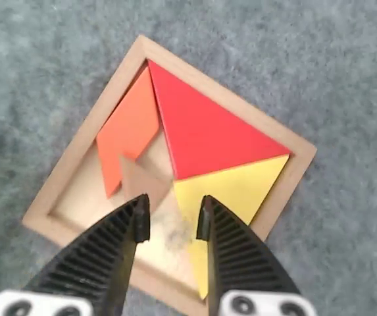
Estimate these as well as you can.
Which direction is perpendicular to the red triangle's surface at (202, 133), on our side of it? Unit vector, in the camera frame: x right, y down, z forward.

[0.15, 0.01, -0.99]

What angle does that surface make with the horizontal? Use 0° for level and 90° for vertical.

0 degrees

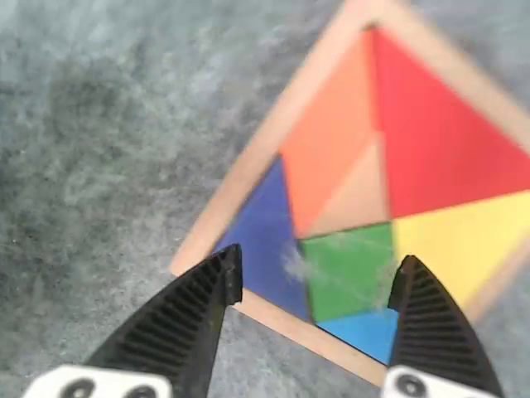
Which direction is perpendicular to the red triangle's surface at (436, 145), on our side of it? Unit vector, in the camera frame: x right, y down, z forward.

[0.10, 0.23, -0.97]

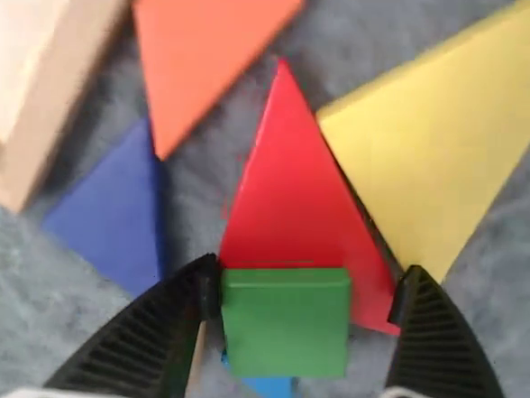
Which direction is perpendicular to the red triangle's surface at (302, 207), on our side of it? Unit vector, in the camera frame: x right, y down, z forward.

[-0.01, 0.47, -0.88]

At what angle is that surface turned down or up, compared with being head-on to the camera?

down by 29 degrees

